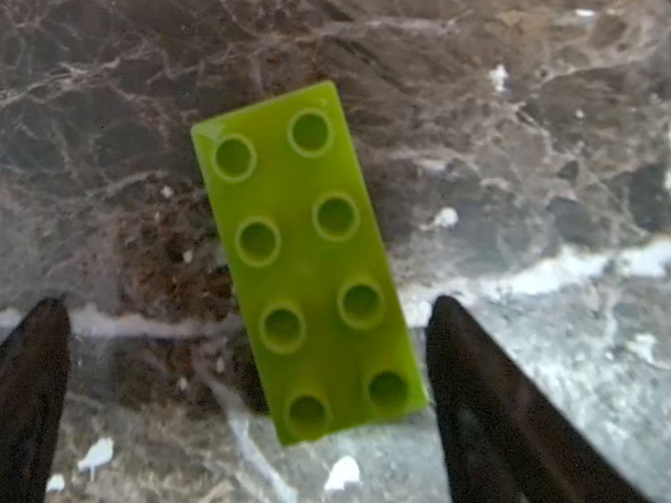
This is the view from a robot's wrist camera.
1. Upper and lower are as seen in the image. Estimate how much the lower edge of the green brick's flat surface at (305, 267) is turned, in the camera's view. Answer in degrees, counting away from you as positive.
20
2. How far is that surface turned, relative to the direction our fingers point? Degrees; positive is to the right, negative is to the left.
-6
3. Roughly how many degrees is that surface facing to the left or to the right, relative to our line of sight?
3° right
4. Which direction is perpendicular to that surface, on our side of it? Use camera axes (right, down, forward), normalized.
(0.10, 0.31, -0.95)
